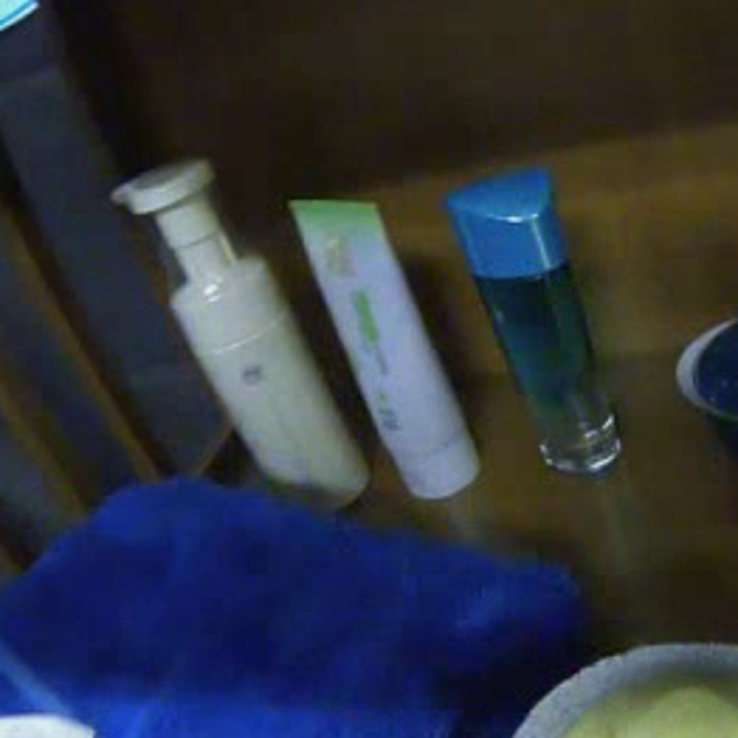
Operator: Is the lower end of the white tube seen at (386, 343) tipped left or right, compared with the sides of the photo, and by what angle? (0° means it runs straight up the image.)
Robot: Right by 22°.
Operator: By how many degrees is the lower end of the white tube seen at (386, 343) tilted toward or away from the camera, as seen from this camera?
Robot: Away by 21°.
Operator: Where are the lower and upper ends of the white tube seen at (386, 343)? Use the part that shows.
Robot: (450, 494) and (328, 192)
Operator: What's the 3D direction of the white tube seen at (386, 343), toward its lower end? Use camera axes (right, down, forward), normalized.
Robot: [0.34, 0.87, 0.37]
